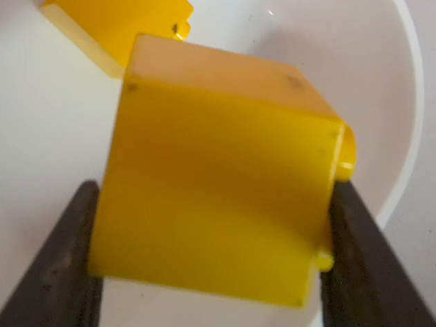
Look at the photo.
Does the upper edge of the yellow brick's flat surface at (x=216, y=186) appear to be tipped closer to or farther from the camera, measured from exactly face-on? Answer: closer
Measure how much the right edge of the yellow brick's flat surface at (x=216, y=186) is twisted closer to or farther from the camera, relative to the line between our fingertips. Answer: farther by 4°
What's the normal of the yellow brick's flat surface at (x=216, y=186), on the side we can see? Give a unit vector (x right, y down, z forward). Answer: x=0.11, y=0.43, z=-0.90
